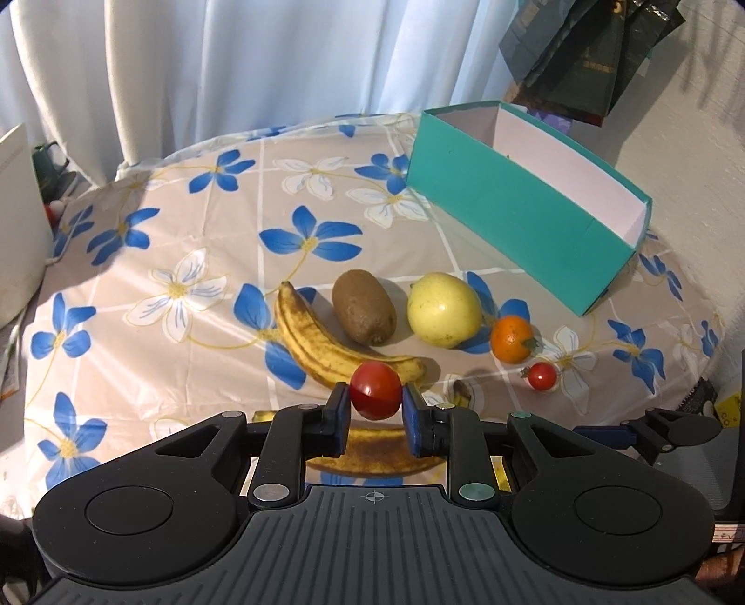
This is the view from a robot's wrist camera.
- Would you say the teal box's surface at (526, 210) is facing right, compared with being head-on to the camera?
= no
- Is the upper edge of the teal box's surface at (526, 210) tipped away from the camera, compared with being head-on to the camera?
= no
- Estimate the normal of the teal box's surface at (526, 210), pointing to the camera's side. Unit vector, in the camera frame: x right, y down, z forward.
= x=-0.70, y=0.51, z=-0.50
